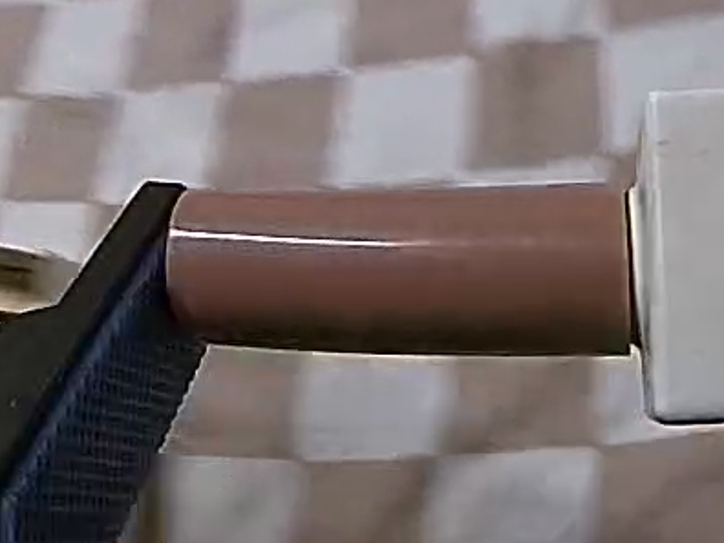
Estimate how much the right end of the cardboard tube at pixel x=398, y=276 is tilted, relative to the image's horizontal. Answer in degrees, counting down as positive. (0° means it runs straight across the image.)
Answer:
1
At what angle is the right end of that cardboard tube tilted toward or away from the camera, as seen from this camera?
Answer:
14 deg toward the camera
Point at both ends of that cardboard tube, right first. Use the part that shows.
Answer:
x=632, y=275 and x=165, y=267
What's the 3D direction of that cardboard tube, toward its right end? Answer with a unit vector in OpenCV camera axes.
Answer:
x=0.97, y=0.01, z=-0.26
